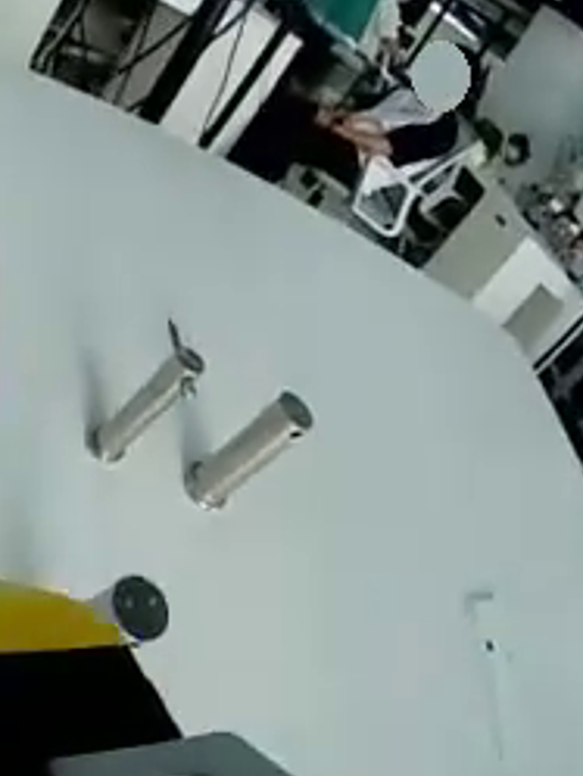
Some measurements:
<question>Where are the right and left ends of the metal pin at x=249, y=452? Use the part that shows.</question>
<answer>x=304, y=403 and x=192, y=498</answer>
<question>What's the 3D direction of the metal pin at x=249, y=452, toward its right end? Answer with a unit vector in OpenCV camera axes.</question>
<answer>x=0.67, y=-0.60, z=-0.43</answer>
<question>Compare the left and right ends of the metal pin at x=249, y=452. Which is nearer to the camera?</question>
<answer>The right end</answer>
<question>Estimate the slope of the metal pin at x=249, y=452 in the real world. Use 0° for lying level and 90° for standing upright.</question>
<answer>88°</answer>
